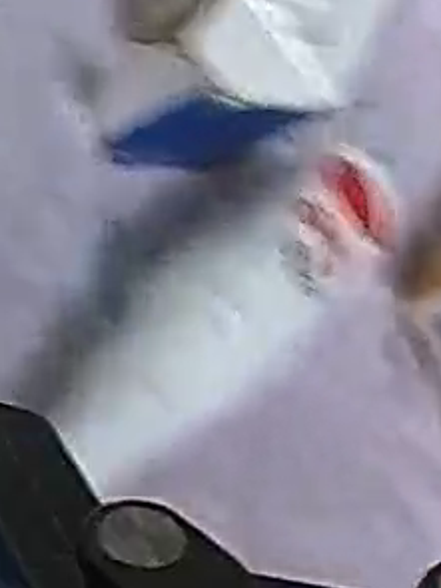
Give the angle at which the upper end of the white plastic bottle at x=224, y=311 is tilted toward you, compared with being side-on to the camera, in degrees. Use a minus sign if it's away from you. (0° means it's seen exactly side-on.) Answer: -37
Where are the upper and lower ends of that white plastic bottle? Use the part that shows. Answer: x=367, y=154 and x=71, y=457
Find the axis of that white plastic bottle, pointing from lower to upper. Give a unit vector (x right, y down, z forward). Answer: (0.59, -0.56, 0.59)
